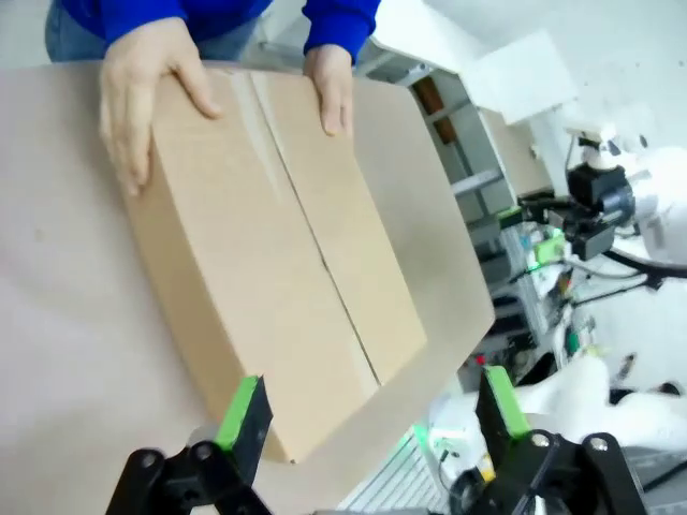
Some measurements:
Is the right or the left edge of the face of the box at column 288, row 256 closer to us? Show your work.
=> Normal (right, down, forward): (0.69, -0.26, -0.67)
Result: the left edge
